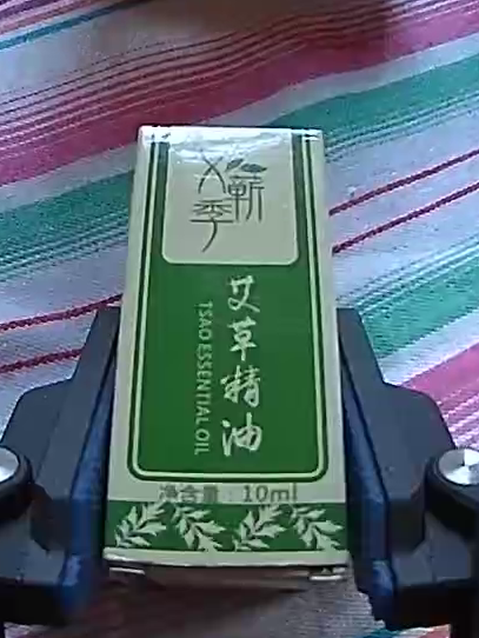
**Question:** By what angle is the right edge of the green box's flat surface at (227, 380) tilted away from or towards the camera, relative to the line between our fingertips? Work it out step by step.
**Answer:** Normal (right, down, forward): (-0.02, -0.39, -0.92)
Line between the fingertips: (1.00, 0.00, 0.03)
Result: Towards the camera by 3 degrees

